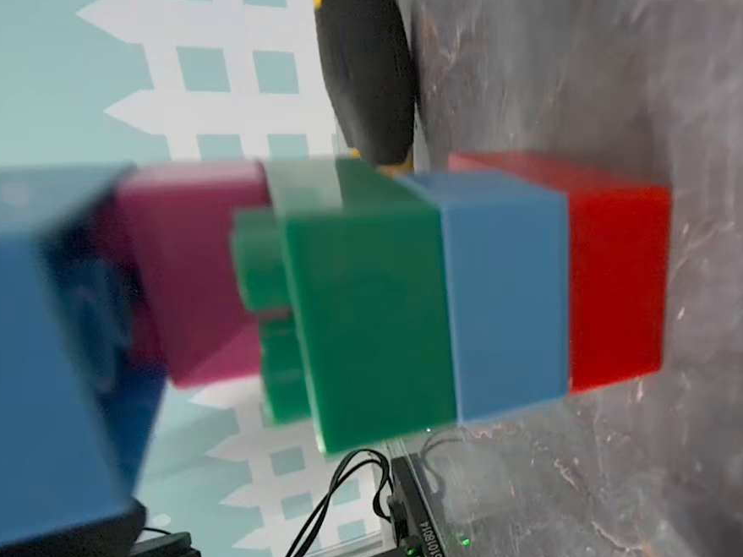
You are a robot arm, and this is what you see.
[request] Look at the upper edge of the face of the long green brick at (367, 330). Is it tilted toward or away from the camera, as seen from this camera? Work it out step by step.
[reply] Normal (right, down, forward): (0.12, 0.24, -0.96)
Result: toward
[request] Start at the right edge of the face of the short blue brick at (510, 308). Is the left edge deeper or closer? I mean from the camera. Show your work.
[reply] Normal (right, down, forward): (0.11, 0.23, -0.97)
Result: closer
